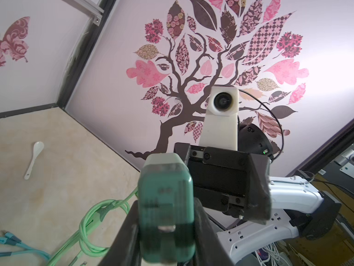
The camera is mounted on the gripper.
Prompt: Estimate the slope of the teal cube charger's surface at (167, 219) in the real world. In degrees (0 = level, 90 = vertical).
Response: 74°.

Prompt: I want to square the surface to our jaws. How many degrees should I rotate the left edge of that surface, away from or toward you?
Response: Turn it toward me by 1°.

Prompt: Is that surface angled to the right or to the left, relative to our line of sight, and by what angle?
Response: Right by 1°.

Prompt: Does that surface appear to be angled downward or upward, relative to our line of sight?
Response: Down.

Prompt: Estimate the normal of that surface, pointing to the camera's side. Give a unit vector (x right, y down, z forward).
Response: [0.08, 0.08, -0.99]

